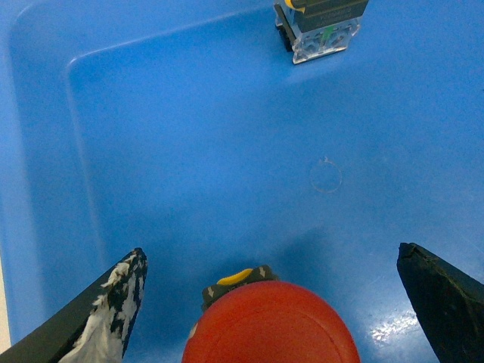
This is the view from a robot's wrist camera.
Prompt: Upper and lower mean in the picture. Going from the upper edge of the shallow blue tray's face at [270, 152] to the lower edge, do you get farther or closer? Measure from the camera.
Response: Closer

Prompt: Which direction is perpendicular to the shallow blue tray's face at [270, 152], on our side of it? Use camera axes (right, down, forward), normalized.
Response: (0.01, -0.28, -0.96)

